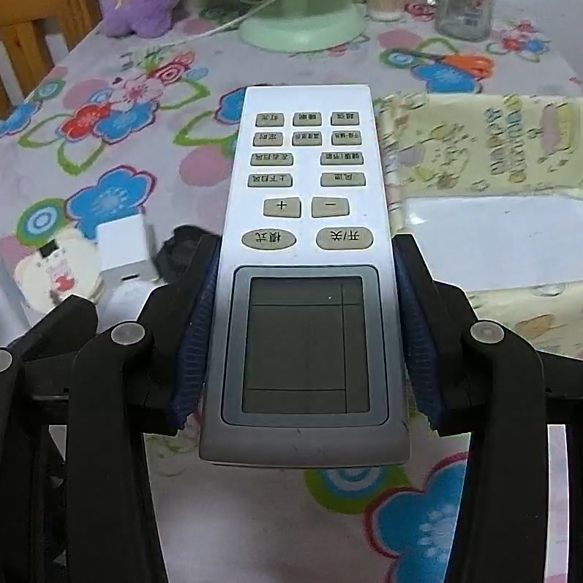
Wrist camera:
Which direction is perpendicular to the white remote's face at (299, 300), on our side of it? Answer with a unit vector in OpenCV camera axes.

x=-0.07, y=-0.43, z=-0.90

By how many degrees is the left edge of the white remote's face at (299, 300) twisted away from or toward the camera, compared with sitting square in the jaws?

Away by 3°.

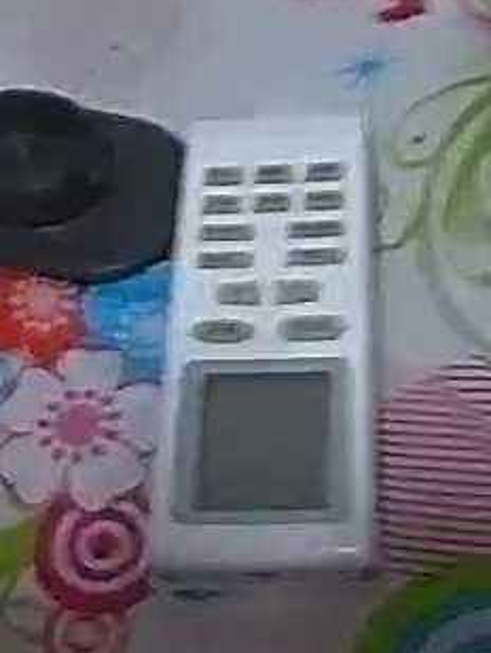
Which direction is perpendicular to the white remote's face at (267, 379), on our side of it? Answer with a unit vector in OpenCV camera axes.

x=-0.16, y=-0.52, z=-0.84

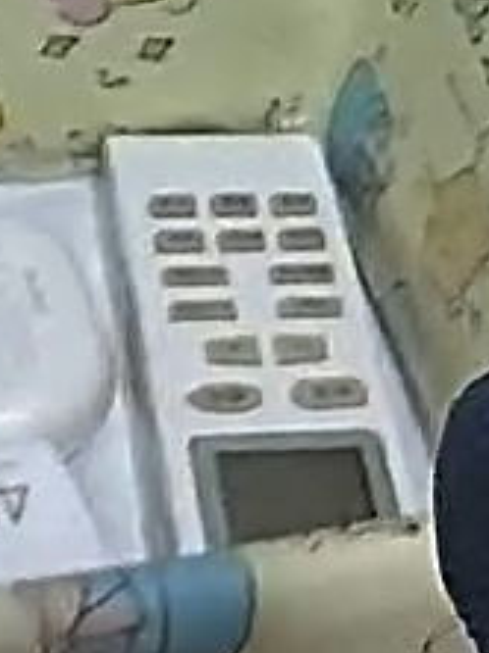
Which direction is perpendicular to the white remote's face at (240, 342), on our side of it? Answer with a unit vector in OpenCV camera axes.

x=0.22, y=-0.60, z=-0.77

